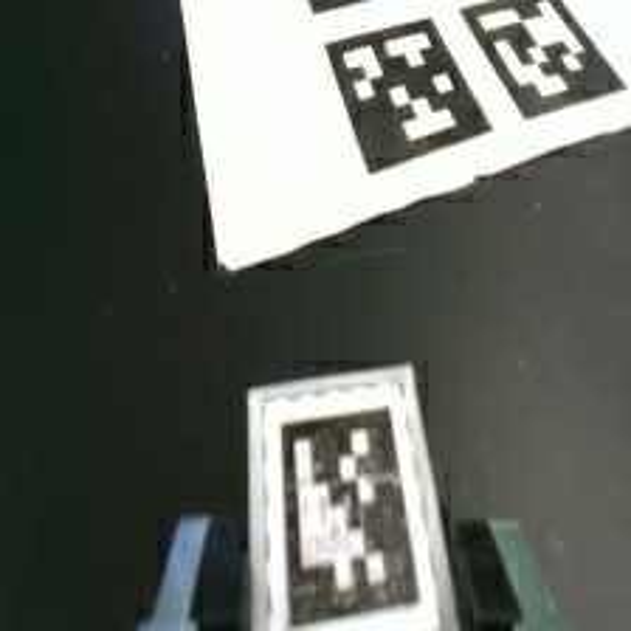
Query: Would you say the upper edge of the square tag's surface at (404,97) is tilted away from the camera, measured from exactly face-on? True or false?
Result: True
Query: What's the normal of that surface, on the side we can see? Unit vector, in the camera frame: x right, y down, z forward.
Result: x=0.01, y=-0.66, z=-0.75
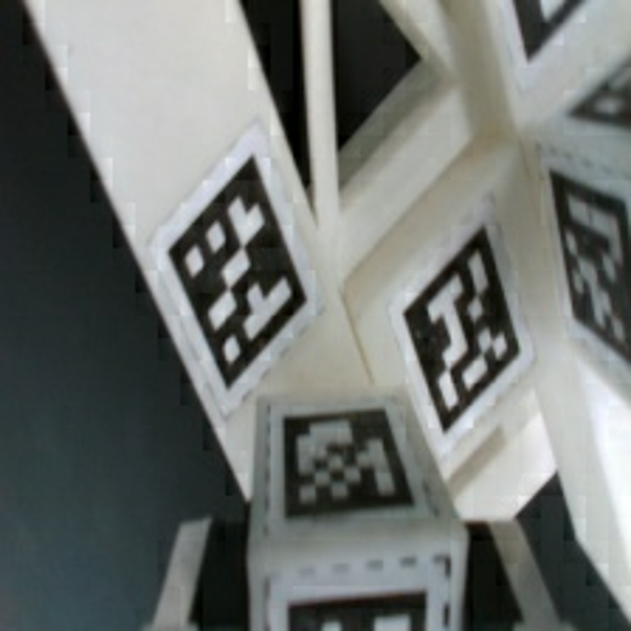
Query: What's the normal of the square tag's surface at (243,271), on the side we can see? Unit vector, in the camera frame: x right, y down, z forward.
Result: x=0.12, y=0.32, z=-0.94
